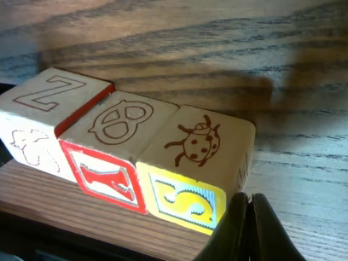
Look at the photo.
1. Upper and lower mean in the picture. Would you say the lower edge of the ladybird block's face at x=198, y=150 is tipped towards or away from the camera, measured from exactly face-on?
towards the camera
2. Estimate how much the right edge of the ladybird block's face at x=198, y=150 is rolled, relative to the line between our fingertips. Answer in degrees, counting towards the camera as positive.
-5
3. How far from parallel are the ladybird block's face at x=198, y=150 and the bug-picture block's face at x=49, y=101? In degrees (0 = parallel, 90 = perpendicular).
1 degree
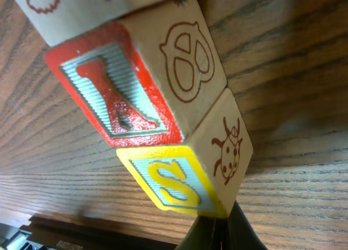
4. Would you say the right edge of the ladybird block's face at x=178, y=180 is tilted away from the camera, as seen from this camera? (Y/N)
N
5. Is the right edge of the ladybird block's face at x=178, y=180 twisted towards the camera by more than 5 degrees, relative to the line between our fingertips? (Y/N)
Y
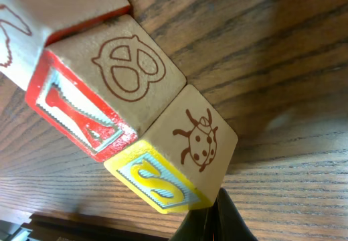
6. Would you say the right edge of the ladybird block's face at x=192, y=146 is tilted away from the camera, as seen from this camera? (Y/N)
Y
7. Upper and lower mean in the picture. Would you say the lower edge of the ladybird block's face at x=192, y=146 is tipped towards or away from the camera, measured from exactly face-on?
towards the camera
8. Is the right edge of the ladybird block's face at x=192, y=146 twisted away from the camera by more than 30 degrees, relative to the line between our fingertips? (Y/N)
Y
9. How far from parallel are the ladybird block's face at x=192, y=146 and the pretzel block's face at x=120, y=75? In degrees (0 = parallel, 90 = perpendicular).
0 degrees
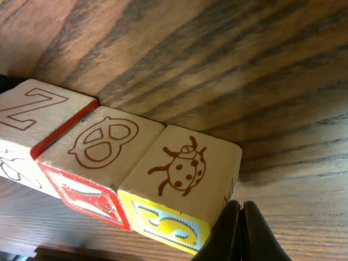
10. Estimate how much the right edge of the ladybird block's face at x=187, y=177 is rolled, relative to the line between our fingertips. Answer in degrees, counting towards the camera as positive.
-7
